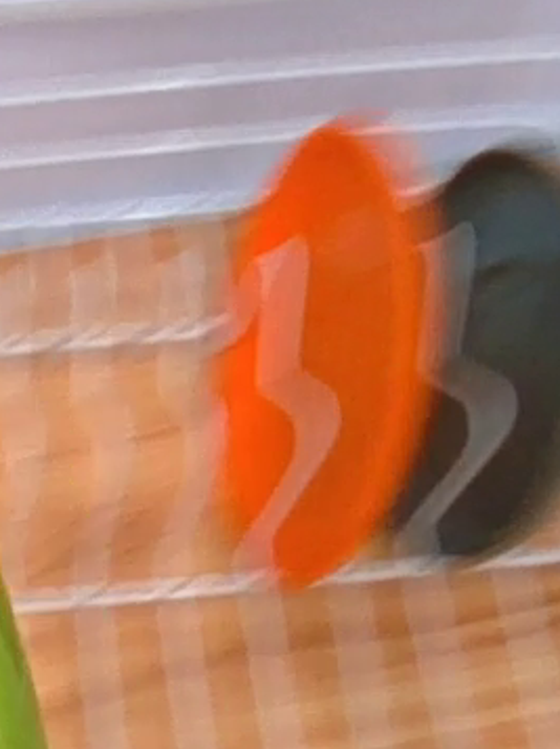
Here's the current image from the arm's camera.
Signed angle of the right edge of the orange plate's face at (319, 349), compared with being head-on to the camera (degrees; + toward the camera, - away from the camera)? 63
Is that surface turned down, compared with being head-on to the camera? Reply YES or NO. NO
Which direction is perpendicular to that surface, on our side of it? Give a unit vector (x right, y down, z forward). (-0.89, -0.13, -0.44)
